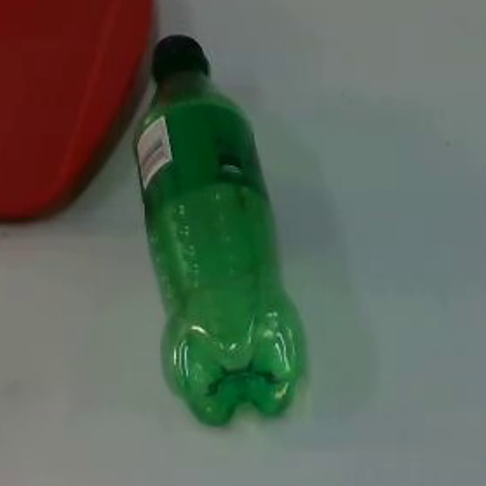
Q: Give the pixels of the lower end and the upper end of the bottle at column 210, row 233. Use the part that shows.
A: column 243, row 420 and column 174, row 36
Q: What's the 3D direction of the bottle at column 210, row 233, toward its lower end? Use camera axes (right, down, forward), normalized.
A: (0.15, 0.77, -0.62)
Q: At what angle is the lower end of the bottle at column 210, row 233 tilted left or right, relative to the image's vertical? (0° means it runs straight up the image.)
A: 10° right
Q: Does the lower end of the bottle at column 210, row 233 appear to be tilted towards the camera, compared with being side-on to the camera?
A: Yes
